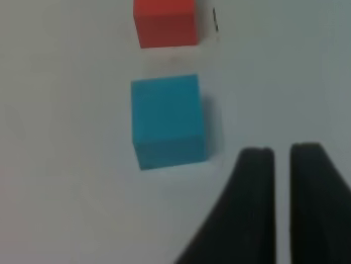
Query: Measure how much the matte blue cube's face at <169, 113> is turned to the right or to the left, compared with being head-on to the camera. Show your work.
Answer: Normal (right, down, forward): [-0.08, -0.45, -0.89]
Result: left by 6 degrees
